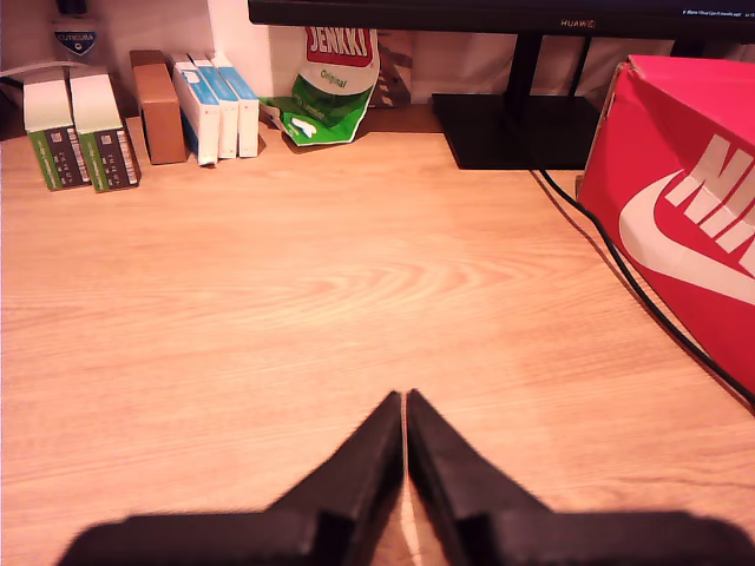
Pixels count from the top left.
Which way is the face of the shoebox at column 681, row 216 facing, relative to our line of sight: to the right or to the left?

Left

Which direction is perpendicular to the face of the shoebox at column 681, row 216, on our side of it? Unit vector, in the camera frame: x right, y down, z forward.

x=-0.98, y=0.00, z=-0.19

